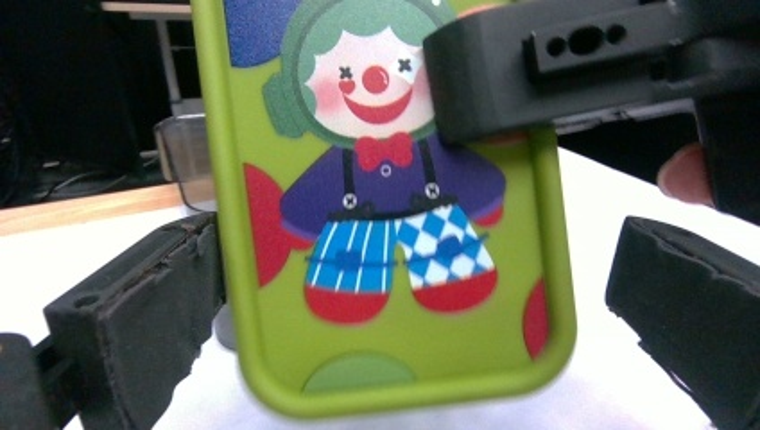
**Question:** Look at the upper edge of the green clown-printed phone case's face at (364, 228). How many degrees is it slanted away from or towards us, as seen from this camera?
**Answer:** Towards us by 5 deg.

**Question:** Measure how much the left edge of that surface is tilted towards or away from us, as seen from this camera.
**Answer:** Away from us by 4 deg.

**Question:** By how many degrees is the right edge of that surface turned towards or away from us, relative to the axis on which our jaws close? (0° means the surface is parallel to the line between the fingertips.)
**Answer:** Towards us by 2 deg.

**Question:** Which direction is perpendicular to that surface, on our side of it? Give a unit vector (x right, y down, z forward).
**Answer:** (-0.03, 0.05, -1.00)

